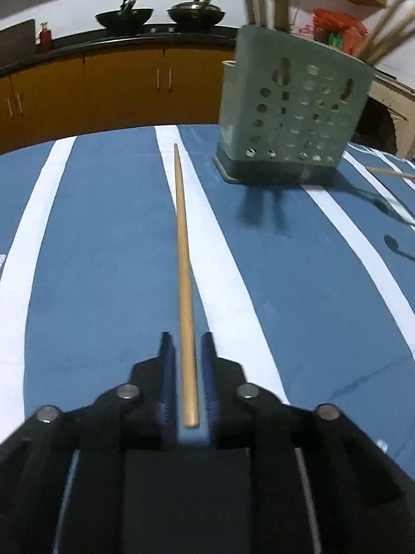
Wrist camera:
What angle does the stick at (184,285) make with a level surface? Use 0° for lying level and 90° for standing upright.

1°

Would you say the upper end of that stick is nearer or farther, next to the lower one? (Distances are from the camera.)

farther

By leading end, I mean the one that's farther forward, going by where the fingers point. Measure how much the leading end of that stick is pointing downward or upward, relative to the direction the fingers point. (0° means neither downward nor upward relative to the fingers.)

37° up

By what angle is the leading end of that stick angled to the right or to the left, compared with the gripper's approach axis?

3° left

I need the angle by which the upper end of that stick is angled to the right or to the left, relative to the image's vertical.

3° left

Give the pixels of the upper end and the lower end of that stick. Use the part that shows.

(177,143) and (192,427)

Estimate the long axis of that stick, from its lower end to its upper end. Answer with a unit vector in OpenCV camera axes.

(-0.10, -0.79, 0.61)

